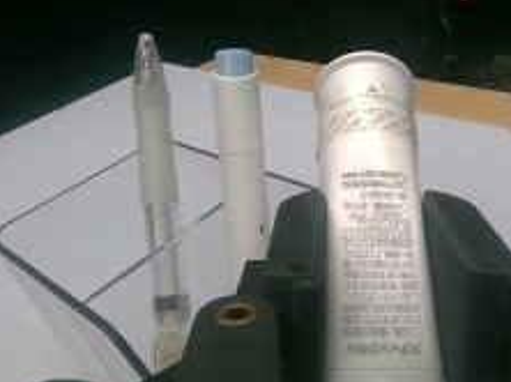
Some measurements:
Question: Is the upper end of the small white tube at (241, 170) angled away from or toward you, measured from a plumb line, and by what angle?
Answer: 17 deg away from me

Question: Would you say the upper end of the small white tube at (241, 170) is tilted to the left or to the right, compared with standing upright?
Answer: To the right

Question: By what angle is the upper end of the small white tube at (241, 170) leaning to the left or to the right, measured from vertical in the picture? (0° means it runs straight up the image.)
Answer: 2 deg to the left

